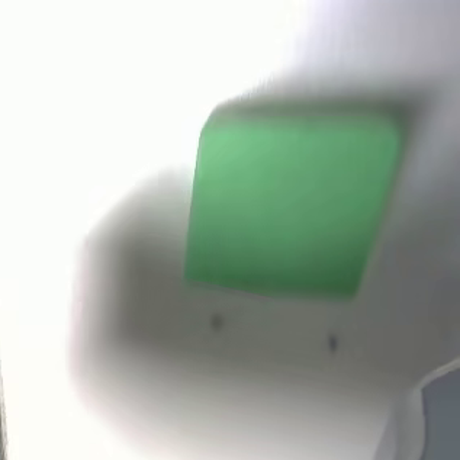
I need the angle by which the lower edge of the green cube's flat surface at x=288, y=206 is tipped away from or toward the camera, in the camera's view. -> away from the camera by 16 deg
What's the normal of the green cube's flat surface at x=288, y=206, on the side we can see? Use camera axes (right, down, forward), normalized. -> (-0.03, 0.30, -0.95)
